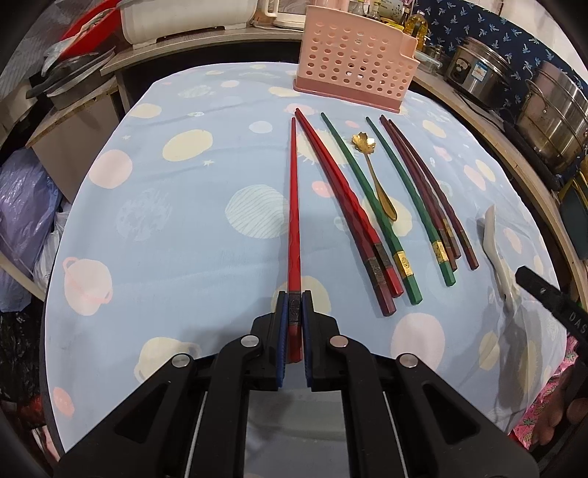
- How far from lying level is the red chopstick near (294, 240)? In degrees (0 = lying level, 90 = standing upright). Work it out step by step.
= Ends: upper (293, 117); lower (295, 362)
Axis, lower to upper (right, down, forward): (-0.01, -0.84, 0.55)
Up: (0.13, -0.52, -0.84)
Result: 1 degree
